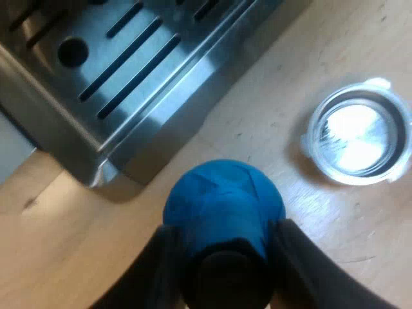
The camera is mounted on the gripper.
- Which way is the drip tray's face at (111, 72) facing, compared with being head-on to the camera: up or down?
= Up.
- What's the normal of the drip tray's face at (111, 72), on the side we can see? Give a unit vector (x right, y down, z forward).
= x=-0.06, y=-0.19, z=-0.98
